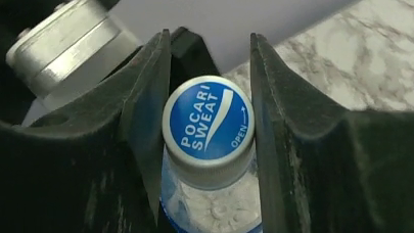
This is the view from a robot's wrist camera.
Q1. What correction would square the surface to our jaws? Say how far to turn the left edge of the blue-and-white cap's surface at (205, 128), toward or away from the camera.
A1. Turn it toward the camera by 4°.

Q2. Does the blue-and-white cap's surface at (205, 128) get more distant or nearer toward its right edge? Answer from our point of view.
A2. Nearer.

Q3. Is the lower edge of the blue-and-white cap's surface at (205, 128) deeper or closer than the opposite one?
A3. Closer.

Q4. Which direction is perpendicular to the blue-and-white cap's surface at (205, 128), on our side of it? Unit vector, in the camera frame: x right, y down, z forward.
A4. x=-0.15, y=-0.22, z=-0.97

